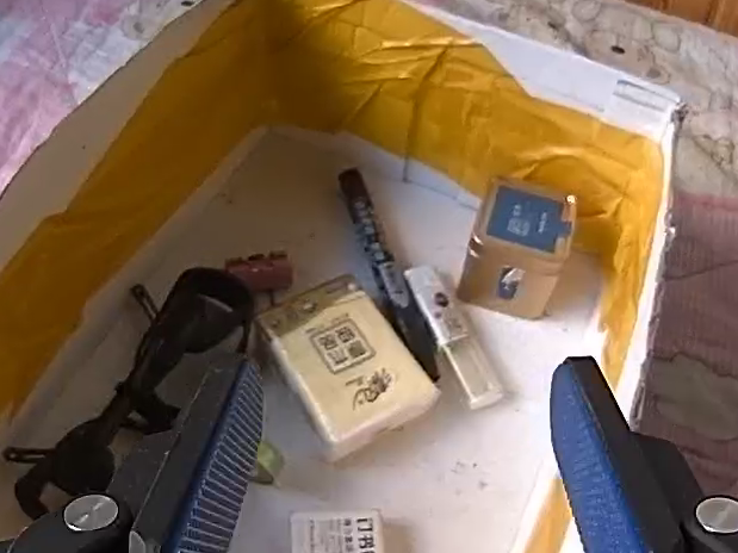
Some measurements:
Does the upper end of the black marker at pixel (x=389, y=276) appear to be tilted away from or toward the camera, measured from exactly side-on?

Away from the camera

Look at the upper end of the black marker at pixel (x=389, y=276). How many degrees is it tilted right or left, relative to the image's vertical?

23 degrees left

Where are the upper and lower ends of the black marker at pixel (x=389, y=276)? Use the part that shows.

(x=344, y=170) and (x=434, y=381)

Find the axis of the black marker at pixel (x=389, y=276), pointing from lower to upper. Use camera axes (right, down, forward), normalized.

x=-0.33, y=-0.81, z=0.49

